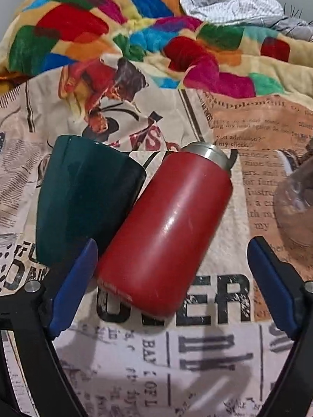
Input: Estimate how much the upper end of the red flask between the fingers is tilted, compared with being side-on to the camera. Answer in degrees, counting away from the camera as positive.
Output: 21
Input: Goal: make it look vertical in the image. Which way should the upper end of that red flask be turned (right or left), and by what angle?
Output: Turn it left by 27 degrees.
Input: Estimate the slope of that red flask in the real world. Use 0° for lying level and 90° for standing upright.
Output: 0 degrees.
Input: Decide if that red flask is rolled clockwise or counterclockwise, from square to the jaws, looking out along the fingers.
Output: Clockwise.
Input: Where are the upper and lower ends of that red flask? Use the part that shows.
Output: 213,145 and 131,305
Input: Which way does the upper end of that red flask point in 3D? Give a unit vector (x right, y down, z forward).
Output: [0.46, -0.82, 0.35]
